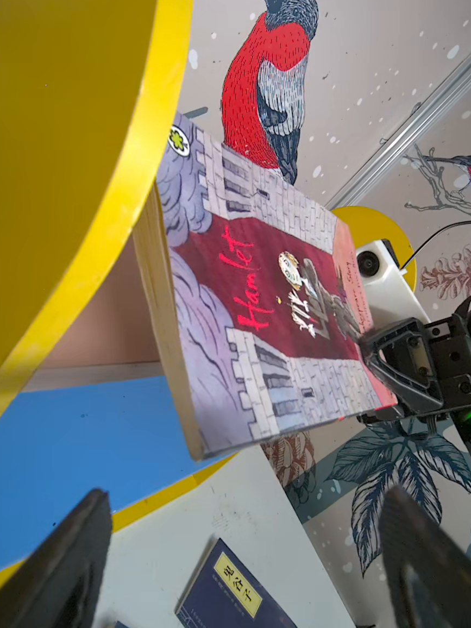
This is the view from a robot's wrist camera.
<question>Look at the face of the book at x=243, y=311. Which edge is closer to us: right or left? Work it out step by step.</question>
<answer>Normal (right, down, forward): (0.75, -0.33, -0.57)
Result: left</answer>
